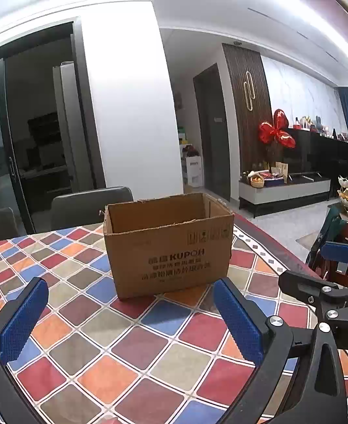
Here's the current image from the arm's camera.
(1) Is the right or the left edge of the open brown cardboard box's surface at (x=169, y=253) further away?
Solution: the right edge
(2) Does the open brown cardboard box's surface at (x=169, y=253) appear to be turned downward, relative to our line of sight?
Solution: yes
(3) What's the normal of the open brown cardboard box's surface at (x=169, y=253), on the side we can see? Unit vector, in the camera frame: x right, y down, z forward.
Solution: [0.26, 0.37, -0.89]
